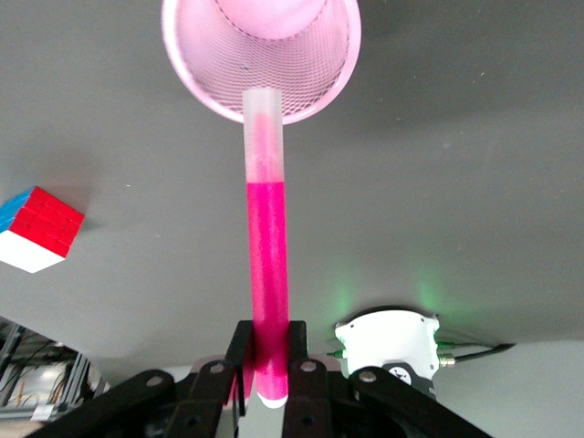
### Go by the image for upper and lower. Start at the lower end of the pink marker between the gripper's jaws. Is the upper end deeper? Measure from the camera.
no

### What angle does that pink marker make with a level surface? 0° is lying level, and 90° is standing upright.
45 degrees

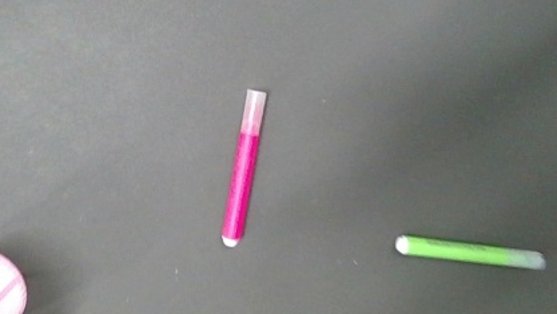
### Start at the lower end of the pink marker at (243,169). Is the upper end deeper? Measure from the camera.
no

